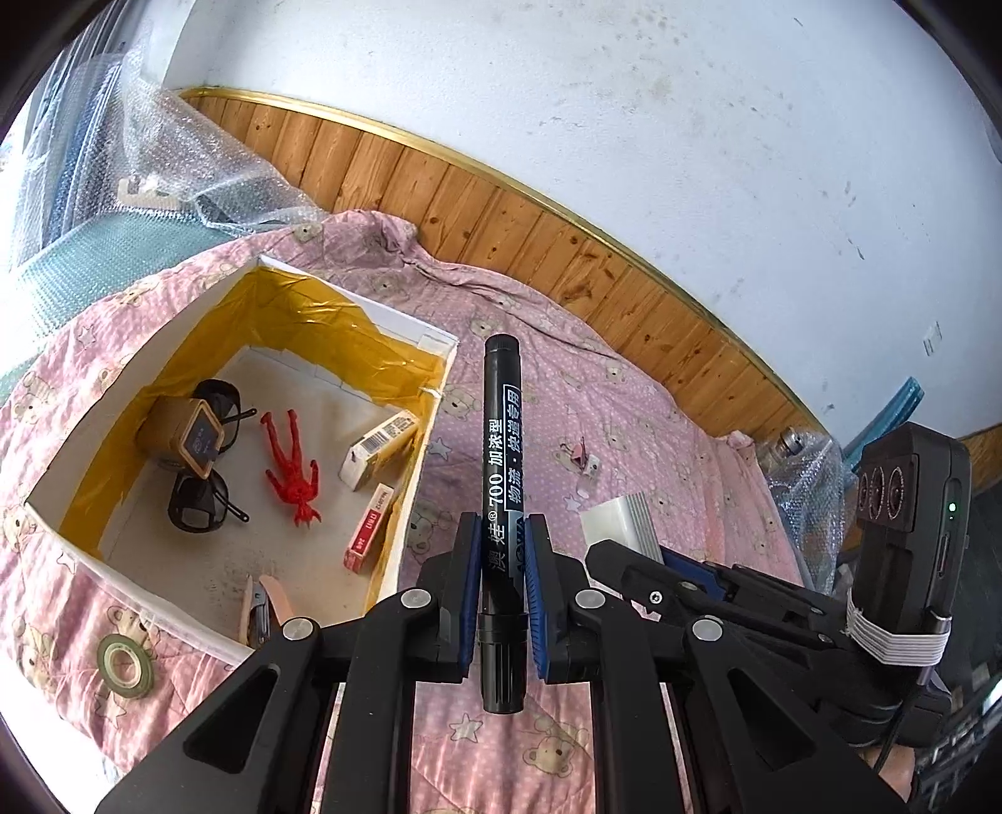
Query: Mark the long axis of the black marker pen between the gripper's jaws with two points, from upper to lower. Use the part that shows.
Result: [502, 334] and [502, 713]
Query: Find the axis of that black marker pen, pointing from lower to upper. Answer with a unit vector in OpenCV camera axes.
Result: [0.00, -0.89, 0.47]
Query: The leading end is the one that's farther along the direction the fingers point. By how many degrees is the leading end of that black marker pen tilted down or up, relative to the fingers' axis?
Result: up by 50°
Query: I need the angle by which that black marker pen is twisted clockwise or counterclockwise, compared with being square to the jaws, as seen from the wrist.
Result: 0°
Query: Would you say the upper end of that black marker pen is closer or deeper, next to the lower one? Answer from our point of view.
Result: deeper
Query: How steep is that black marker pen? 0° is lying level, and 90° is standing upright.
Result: 18°
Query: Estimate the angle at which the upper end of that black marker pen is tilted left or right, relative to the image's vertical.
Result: 0°
